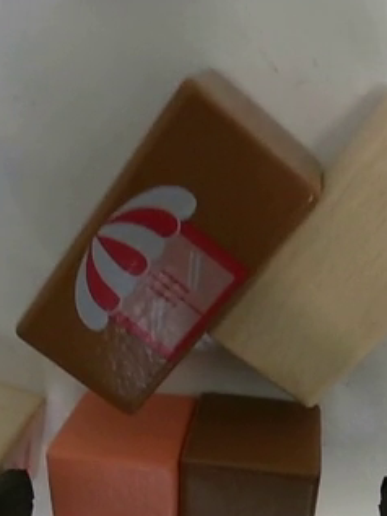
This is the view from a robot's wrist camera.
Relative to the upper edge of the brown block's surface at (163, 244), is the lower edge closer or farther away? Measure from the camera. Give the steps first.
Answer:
Normal (right, down, forward): x=-0.17, y=0.29, z=-0.94
Result: farther away
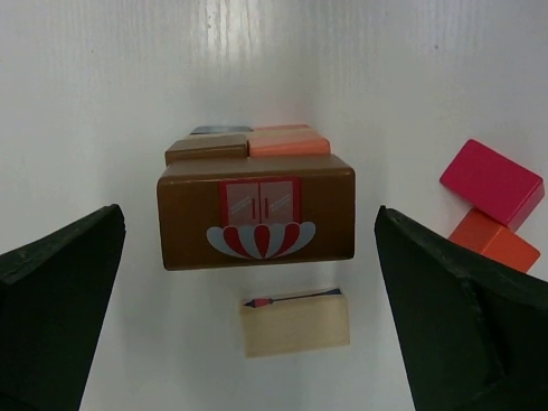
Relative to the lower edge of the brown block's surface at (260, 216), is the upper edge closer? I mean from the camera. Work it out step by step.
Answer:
Normal (right, down, forward): x=0.07, y=0.28, z=-0.96
Result: yes
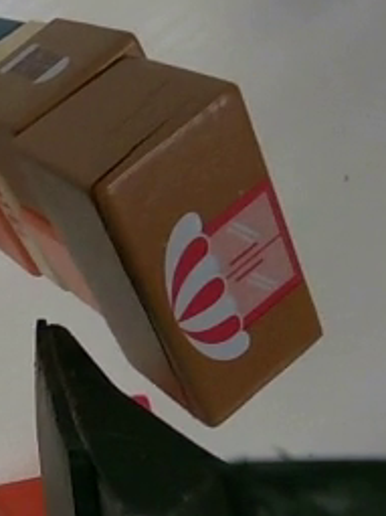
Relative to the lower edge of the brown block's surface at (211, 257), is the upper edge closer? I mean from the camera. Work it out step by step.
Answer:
Normal (right, down, forward): x=0.60, y=0.35, z=-0.72
Result: yes
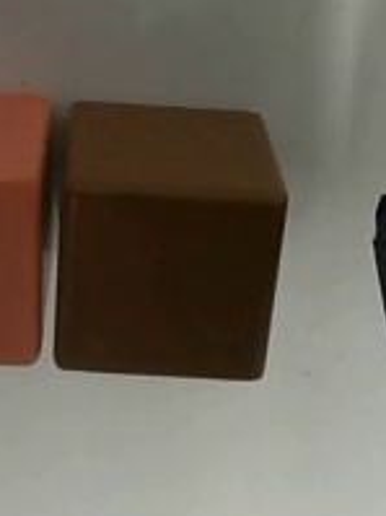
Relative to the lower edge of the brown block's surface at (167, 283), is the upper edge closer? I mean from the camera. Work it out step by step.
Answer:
Normal (right, down, forward): x=0.06, y=0.53, z=-0.85
Result: yes
